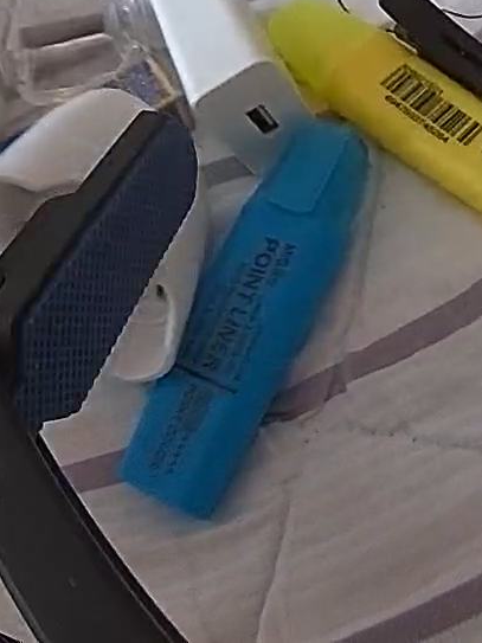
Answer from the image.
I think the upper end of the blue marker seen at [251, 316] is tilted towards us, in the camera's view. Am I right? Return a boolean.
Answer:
false
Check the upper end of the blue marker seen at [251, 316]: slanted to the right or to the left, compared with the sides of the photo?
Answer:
right
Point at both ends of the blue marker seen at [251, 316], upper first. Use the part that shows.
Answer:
[338, 124] and [170, 504]
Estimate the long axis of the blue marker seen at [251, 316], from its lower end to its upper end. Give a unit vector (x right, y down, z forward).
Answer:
(0.41, -0.89, 0.22)
